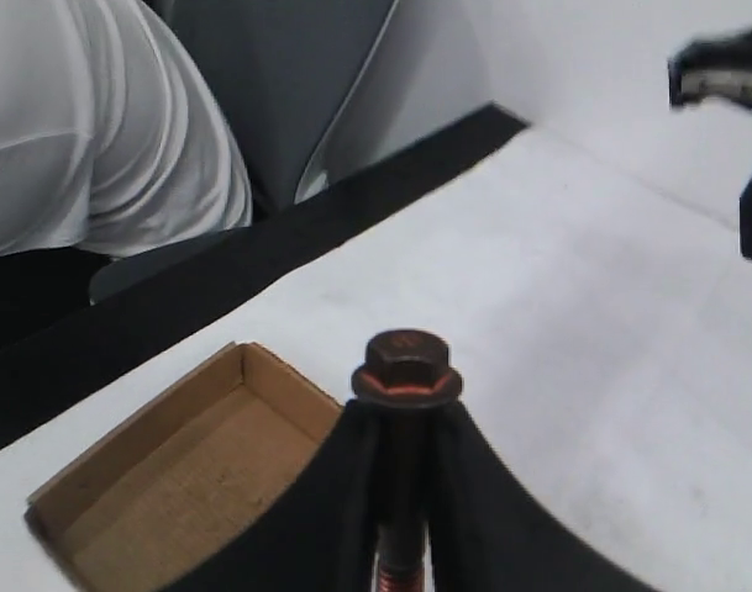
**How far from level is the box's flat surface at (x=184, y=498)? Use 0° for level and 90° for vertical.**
2 degrees.

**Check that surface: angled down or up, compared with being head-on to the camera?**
Up.

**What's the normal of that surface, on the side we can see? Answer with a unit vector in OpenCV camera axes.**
[0.23, -0.69, -0.68]

